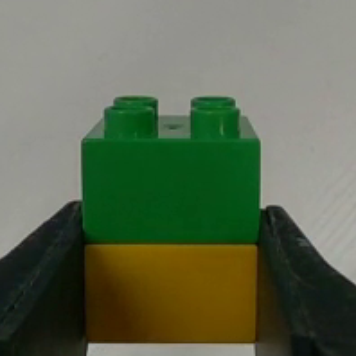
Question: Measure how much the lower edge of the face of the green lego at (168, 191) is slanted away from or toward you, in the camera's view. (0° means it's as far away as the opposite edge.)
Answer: 13 degrees away

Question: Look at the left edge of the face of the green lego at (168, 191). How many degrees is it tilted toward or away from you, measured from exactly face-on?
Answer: 3 degrees away

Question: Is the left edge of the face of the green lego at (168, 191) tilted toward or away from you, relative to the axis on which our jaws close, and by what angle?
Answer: 0 degrees

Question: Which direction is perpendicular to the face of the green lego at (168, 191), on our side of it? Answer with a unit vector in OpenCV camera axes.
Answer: (-0.03, 0.21, -0.98)

